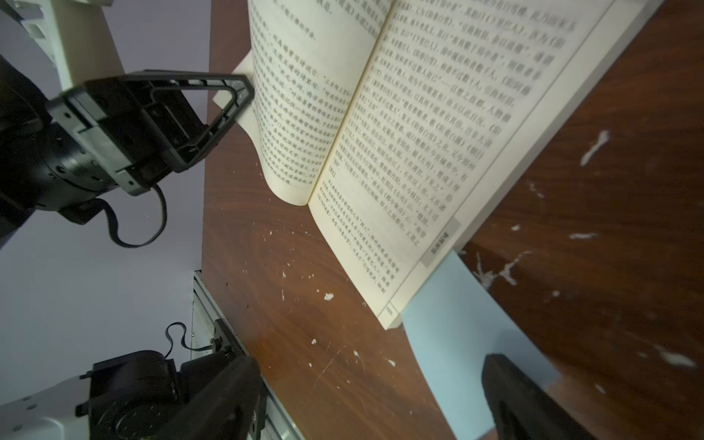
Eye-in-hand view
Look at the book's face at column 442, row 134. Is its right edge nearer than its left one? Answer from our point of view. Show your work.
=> Normal (right, down, forward): x=-0.68, y=0.03, z=-0.73
Result: yes
